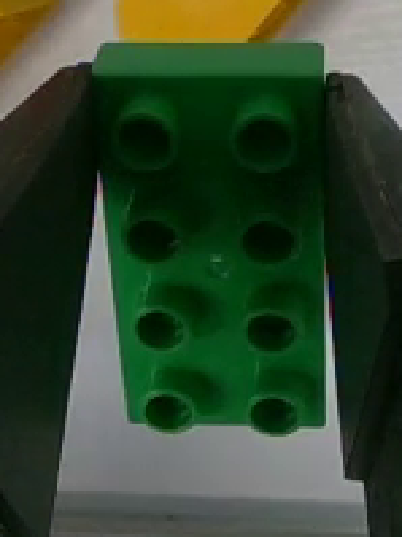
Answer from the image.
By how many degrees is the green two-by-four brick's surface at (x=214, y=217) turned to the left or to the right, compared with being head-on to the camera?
7° to the left
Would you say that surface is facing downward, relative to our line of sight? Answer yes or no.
Yes
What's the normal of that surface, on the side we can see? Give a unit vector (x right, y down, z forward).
x=-0.11, y=0.61, z=-0.79
